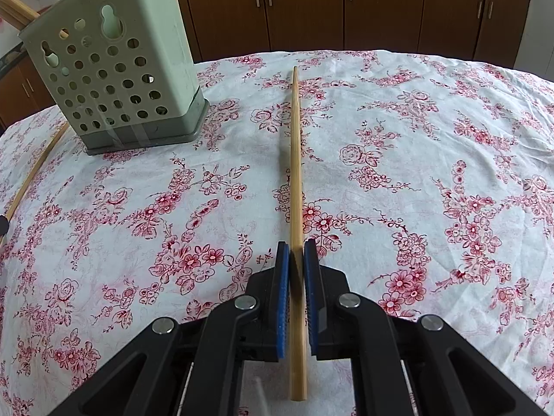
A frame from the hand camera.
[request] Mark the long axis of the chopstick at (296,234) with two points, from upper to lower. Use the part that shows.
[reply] (295,66) and (298,400)
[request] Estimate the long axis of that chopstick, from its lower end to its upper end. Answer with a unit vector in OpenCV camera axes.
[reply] [0.04, -0.82, 0.57]
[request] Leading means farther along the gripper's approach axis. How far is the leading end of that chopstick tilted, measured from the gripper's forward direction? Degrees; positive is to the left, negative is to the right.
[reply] 1
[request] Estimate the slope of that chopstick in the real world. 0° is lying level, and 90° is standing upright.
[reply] 1 degree
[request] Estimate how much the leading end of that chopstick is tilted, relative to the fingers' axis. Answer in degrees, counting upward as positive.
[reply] 35
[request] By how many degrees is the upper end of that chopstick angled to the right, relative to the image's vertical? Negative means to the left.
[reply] -1
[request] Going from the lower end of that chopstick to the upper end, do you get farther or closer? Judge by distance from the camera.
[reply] Farther
